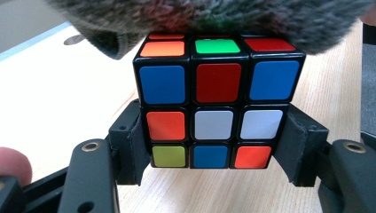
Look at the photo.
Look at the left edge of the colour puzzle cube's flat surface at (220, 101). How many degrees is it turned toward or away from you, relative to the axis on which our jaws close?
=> 0 degrees
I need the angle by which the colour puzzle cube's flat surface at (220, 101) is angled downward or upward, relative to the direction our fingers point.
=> downward by 14 degrees
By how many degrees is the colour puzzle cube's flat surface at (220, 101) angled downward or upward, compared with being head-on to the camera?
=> downward by 30 degrees
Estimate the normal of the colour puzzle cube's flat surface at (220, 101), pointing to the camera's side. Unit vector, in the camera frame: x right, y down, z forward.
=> (0.00, 0.52, -0.85)
